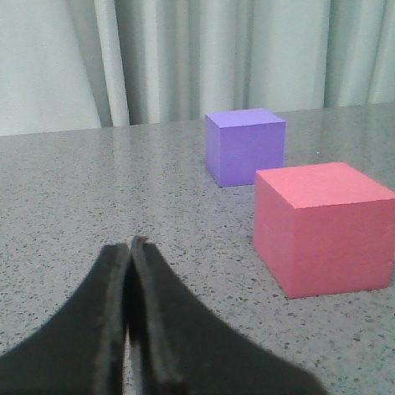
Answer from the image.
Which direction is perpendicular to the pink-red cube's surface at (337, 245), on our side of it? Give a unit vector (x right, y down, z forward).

[0.21, 0.40, -0.89]

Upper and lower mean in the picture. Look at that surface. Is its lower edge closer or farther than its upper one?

farther

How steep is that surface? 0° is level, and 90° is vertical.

90°

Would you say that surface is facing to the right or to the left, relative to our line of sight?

to the right

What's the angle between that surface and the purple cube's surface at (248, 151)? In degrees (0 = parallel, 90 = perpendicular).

1°

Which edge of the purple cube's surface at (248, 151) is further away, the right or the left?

the right edge

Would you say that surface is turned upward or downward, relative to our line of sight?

downward

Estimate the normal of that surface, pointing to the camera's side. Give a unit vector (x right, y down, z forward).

[0.19, 0.42, -0.89]

